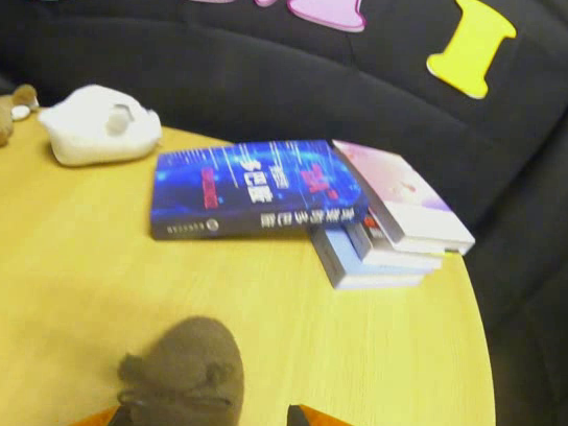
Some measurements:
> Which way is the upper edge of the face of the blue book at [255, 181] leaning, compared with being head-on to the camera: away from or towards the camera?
Away.
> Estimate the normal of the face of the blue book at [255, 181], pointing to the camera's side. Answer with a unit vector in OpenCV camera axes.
(0.05, -0.75, -0.66)
